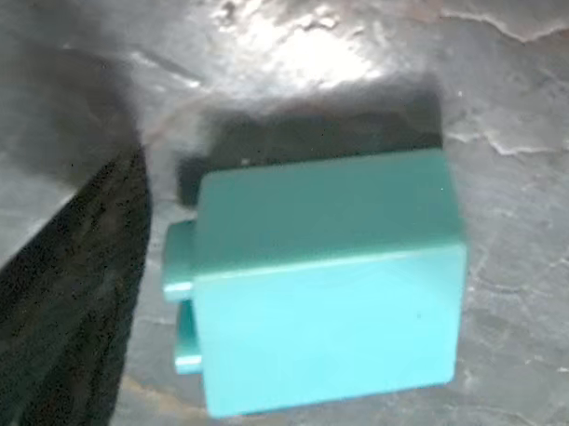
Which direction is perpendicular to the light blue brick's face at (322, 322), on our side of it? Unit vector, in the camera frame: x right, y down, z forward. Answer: [0.03, 0.79, -0.62]
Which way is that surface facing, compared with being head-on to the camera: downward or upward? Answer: Down
